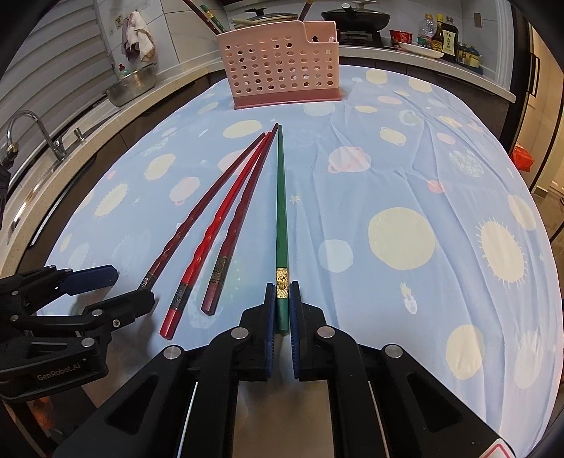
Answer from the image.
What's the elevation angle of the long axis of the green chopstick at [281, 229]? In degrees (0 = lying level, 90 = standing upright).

1 degree.

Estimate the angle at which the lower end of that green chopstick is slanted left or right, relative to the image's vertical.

1 degree right.

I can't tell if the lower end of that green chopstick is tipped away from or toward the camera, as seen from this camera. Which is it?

Toward the camera.

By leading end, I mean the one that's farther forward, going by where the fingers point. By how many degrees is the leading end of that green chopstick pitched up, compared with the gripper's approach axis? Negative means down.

38

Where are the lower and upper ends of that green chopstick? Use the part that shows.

[283, 333] and [280, 125]

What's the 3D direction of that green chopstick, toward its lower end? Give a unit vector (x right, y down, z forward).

(0.01, 0.77, -0.64)

